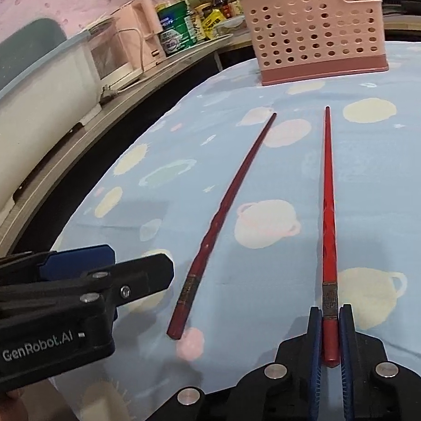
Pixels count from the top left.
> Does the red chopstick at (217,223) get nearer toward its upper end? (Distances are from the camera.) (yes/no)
no
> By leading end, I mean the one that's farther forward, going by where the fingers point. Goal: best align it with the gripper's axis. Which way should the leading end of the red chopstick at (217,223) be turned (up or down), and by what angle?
turn it down by 38°
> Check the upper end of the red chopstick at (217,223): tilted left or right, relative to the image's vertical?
right
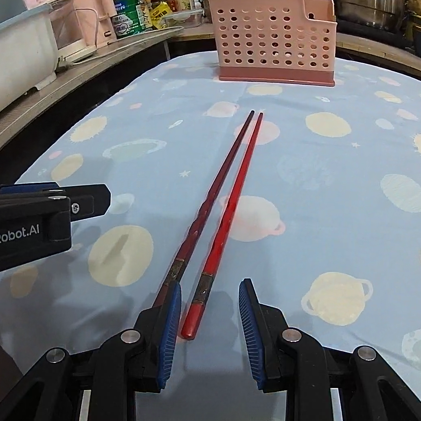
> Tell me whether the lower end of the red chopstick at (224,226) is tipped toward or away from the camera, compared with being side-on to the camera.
toward
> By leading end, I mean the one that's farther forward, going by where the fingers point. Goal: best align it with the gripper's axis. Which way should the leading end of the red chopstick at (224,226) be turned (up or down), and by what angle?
turn it down by 39°
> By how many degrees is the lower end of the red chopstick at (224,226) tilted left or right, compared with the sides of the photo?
left by 18°
